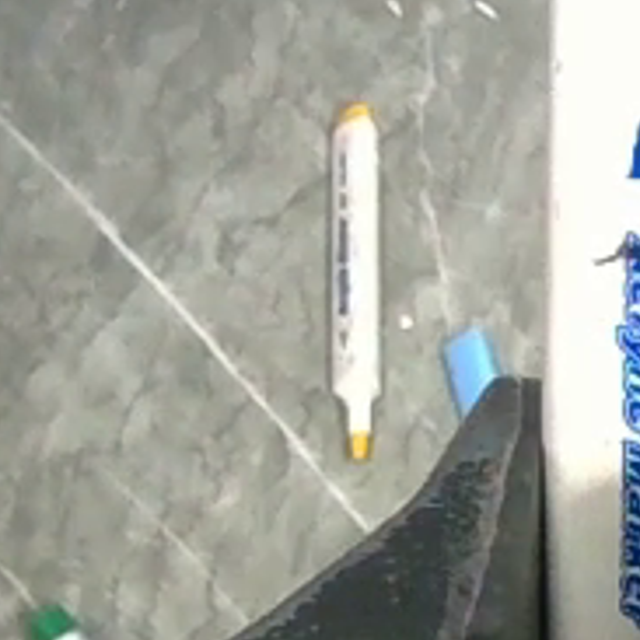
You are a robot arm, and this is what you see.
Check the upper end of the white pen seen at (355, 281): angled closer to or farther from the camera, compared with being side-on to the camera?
Farther.
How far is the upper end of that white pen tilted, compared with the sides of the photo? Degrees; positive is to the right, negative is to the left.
-1
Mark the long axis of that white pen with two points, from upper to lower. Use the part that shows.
(354, 103) and (357, 459)
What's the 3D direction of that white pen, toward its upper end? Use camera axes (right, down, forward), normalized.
[0.00, -0.86, 0.52]
